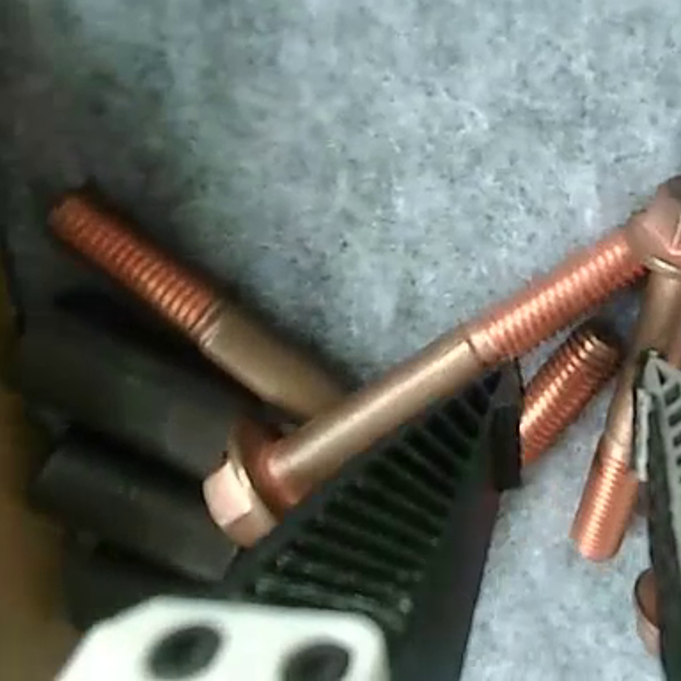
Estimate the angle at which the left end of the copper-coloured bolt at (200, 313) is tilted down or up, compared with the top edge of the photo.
38° up
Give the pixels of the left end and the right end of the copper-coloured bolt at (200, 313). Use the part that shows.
(58, 203) and (328, 412)
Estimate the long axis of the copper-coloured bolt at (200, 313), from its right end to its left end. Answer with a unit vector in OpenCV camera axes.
x=-0.76, y=-0.64, z=-0.11
